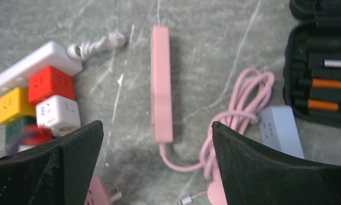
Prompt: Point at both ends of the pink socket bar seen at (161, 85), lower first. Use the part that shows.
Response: (162, 143) and (159, 25)

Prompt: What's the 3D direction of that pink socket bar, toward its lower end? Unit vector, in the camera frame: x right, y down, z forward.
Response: (0.03, 0.97, -0.24)

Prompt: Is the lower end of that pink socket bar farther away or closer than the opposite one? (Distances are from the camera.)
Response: closer

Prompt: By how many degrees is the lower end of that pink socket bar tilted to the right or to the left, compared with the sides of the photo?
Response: 1° right

